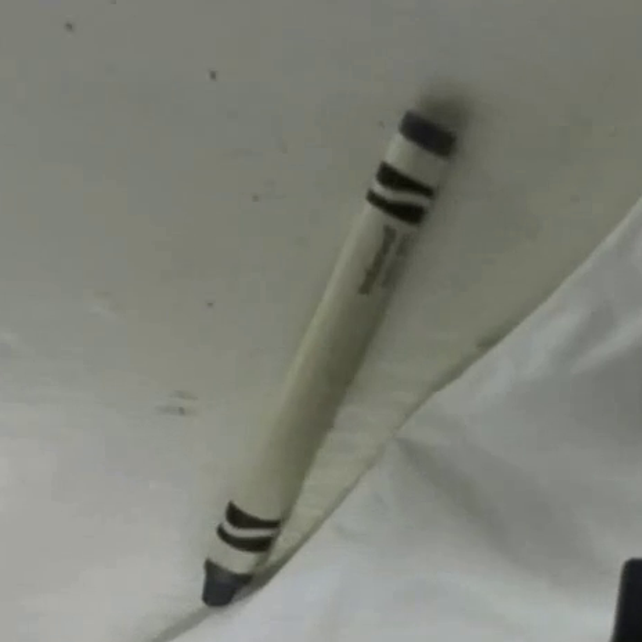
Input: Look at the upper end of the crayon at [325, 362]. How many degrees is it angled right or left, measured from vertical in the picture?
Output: right by 24°
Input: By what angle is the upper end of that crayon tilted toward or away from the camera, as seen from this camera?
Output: toward by 19°
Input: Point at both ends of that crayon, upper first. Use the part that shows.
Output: [432, 121] and [216, 607]
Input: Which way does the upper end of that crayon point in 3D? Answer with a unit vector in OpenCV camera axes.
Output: [0.39, -0.88, -0.27]
